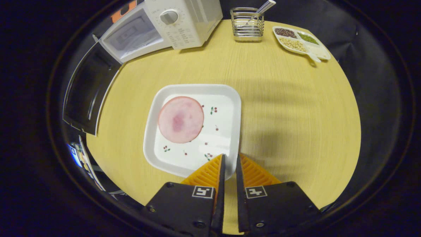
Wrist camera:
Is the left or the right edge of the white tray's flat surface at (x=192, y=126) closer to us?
right

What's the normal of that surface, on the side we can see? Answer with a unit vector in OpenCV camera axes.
[-0.21, -0.22, -0.95]

